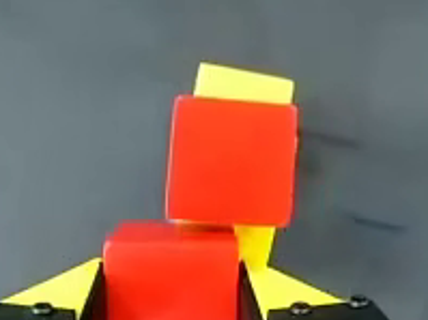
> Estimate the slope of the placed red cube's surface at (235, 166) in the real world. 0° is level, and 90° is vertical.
1 degree.
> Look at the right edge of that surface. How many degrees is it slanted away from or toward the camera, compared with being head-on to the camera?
Away by 3 degrees.
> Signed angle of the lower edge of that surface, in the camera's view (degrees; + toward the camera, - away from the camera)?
2
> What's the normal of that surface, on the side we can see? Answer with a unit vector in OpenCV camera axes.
[0.00, -0.05, -1.00]
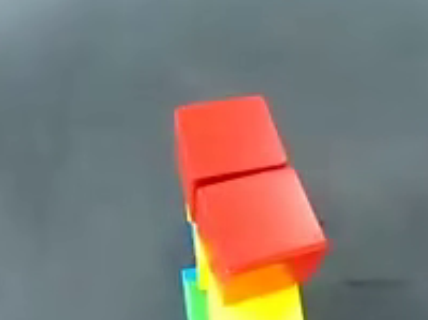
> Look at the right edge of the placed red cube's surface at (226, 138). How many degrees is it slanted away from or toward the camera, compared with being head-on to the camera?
Away by 2 degrees.
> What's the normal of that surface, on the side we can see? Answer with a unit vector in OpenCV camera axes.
[0.00, -0.58, -0.82]
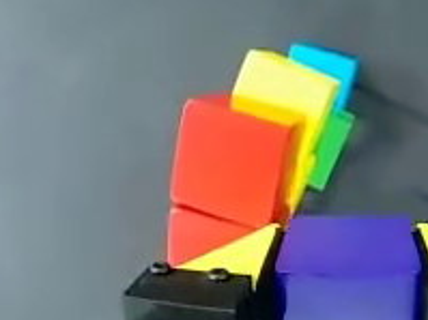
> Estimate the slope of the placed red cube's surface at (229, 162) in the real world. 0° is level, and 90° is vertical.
1 degree.
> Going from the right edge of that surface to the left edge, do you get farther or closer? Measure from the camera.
Farther.
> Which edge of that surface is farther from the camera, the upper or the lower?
Lower.
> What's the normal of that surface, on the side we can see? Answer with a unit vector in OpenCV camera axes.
[-0.37, 0.18, -0.91]
